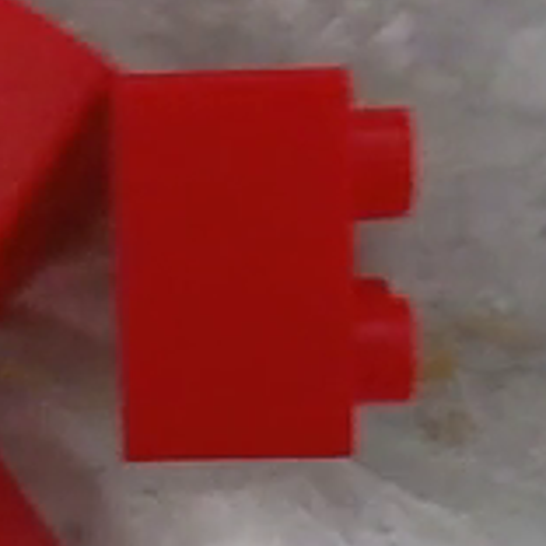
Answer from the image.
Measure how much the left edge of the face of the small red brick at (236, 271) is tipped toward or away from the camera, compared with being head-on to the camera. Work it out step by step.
Normal (right, down, forward): (0.05, 0.10, -0.99)
Result: toward the camera by 1 degree
